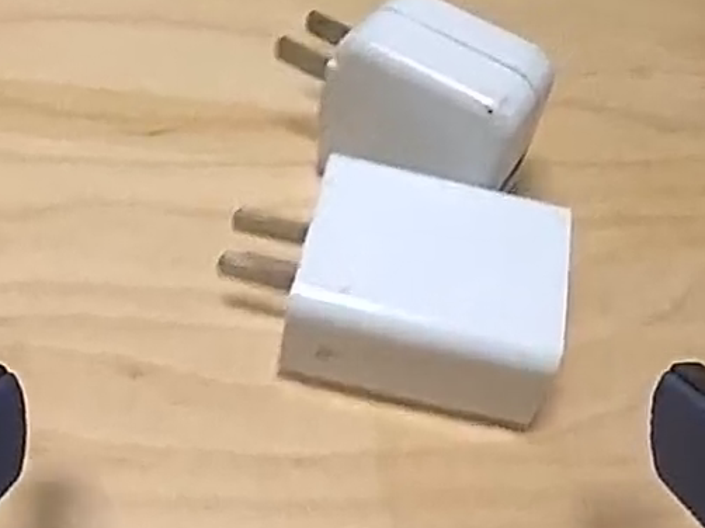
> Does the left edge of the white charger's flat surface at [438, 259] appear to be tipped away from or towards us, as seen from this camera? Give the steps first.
Normal (right, down, forward): x=0.12, y=-0.63, z=-0.77
Result: towards
